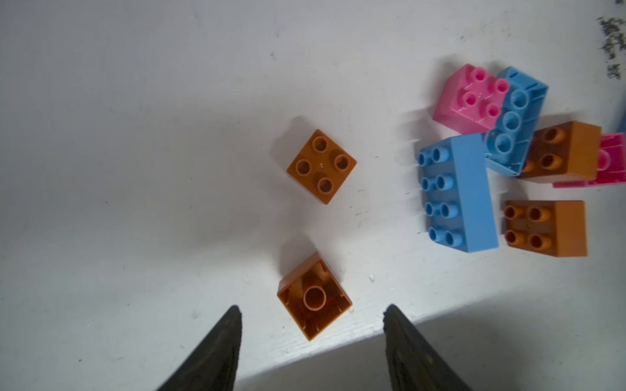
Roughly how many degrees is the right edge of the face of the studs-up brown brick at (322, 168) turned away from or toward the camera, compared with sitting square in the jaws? 6° away from the camera.
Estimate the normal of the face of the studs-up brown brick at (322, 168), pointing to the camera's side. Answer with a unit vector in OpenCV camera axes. (0.11, -0.06, -0.99)
